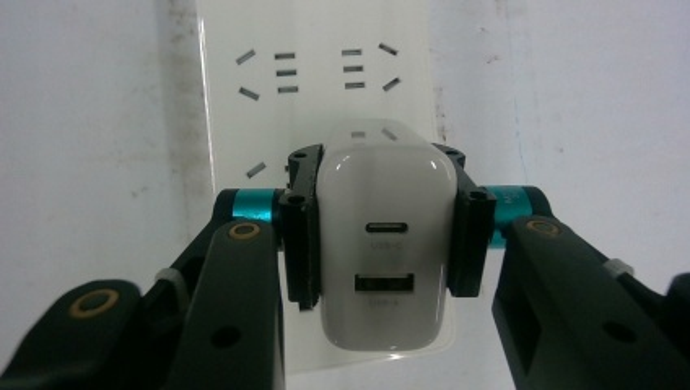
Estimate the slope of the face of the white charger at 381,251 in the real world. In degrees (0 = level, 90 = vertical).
20°.
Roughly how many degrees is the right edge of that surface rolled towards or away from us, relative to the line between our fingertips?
Towards by 1°.
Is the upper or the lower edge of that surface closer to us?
Upper.
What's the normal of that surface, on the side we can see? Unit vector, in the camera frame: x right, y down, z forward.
x=-0.01, y=0.31, z=-0.95
